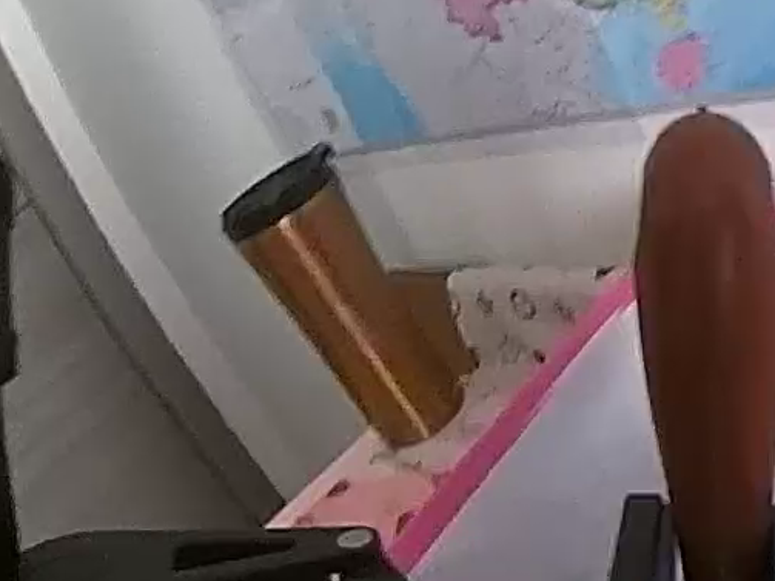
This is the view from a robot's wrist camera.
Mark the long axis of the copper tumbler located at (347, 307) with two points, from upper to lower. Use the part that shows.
(261, 179) and (438, 432)
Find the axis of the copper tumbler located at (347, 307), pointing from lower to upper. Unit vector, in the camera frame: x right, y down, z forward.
(-0.53, -0.77, -0.37)
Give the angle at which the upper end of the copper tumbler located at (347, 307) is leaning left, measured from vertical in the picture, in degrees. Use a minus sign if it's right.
35
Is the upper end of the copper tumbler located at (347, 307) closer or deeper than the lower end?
Closer
